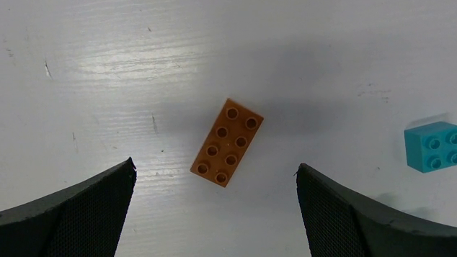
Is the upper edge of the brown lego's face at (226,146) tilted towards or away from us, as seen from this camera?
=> Towards us.
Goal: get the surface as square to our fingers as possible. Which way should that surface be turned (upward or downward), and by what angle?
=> Turn it downward by 36 deg.
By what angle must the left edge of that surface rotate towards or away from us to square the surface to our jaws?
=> Turn it away from us by 6 deg.
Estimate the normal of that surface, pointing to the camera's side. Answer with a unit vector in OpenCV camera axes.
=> (0.10, 0.24, -0.97)
